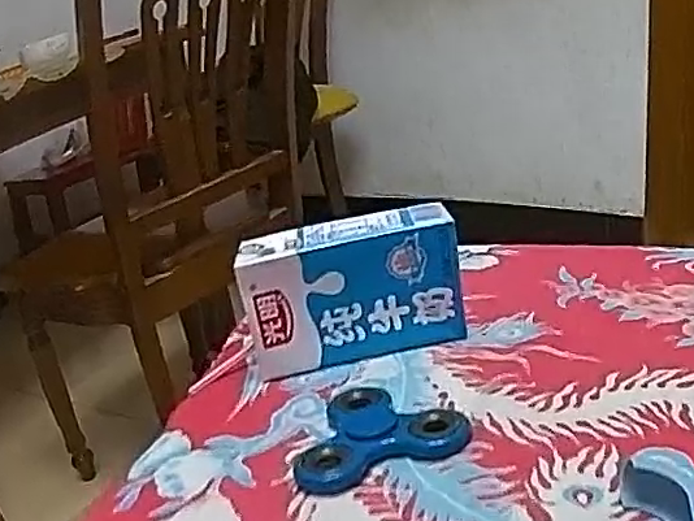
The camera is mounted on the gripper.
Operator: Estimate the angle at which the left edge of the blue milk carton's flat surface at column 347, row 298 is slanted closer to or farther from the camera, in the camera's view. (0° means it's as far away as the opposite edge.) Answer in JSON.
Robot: {"direction": "closer", "degrees": 4}
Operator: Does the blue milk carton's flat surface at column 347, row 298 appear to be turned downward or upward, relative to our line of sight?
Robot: Down.
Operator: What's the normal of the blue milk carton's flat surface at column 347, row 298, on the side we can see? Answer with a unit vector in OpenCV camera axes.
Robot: (0.06, 0.32, -0.95)
